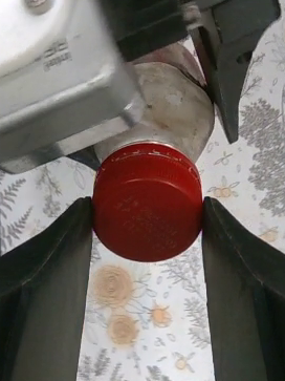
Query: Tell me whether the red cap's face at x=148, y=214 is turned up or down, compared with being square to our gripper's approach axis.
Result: Up
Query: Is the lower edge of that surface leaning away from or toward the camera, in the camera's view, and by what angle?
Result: 32° away from the camera
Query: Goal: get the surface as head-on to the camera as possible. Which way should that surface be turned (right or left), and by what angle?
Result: Turn it 1° right
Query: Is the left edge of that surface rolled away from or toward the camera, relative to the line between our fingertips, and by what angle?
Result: 0°
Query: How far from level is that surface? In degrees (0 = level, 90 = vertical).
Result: 33°
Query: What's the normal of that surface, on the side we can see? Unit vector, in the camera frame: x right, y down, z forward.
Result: [-0.03, 0.48, -0.88]
